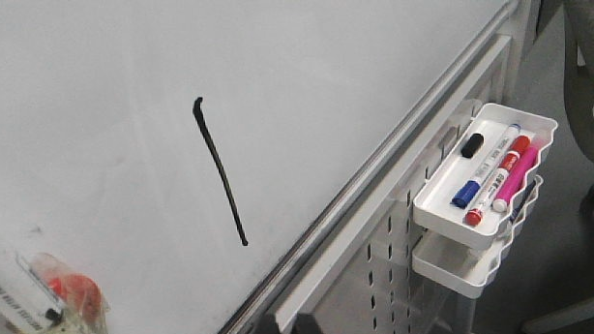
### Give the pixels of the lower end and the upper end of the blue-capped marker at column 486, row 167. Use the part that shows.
column 457, row 207 and column 517, row 124

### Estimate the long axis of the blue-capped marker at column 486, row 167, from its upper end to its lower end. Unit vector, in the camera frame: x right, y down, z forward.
[-0.61, 0.59, -0.54]

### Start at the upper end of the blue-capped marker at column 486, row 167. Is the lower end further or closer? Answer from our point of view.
Closer.

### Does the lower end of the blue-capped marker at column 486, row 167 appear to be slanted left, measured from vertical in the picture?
Yes.

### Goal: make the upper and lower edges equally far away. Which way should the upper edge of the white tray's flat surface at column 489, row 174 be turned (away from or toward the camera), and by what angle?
Turn it toward the camera by 48 deg.

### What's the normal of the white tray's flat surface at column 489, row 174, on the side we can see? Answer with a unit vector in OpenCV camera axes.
[-0.19, -0.75, -0.63]

